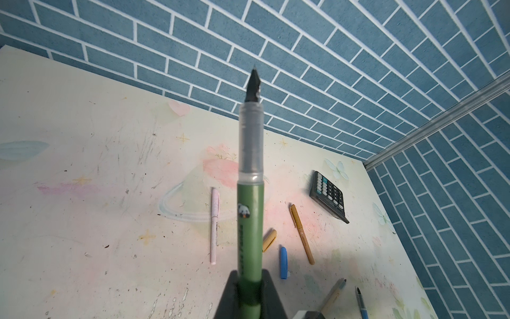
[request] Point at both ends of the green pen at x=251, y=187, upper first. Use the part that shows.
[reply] x=252, y=68 and x=249, y=318
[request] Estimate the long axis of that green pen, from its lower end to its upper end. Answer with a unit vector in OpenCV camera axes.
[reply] (0.01, -1.00, 0.01)
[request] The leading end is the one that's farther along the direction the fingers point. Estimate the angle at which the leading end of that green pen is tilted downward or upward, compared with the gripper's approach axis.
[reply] Up by 67°
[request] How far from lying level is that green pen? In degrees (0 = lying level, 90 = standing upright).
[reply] 33°
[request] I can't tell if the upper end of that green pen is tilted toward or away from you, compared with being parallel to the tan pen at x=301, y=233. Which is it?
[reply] Toward
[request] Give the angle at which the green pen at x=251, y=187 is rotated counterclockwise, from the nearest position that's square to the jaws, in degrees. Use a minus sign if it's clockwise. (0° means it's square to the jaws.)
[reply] -1
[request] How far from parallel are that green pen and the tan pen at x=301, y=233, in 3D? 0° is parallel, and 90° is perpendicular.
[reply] 32°
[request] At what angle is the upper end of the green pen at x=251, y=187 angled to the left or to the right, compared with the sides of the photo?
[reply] Right by 1°
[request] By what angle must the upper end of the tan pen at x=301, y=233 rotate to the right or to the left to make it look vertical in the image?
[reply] Turn it right by 20°
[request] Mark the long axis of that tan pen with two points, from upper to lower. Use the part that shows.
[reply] x=291, y=205 and x=313, y=264
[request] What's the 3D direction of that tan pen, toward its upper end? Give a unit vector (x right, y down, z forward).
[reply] (-0.30, -0.85, 0.43)
